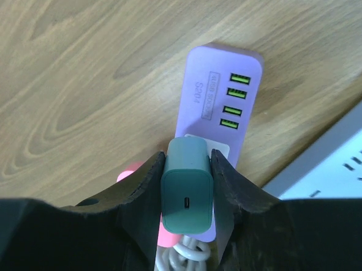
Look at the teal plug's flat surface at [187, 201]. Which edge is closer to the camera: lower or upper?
The upper edge.
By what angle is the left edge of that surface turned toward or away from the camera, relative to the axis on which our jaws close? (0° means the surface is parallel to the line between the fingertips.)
1 degree away from the camera.
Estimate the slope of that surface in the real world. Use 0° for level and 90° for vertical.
15 degrees.
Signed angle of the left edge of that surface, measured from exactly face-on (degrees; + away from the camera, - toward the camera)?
3
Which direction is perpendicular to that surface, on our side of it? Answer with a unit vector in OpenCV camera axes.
(-0.08, 0.38, -0.92)
